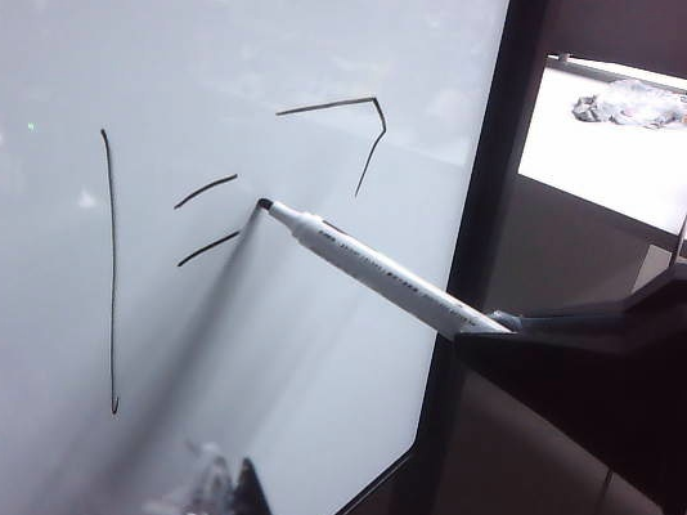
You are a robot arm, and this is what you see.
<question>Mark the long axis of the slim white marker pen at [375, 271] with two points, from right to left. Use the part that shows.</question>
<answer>[500, 346] and [259, 201]</answer>
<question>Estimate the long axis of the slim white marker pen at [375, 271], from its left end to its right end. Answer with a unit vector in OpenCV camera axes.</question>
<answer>[0.84, 0.51, -0.18]</answer>
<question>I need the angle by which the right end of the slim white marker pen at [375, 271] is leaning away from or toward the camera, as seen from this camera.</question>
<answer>toward by 7 deg</answer>
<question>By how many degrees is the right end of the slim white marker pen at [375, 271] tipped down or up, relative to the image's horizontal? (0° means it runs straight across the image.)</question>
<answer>down by 31 deg</answer>
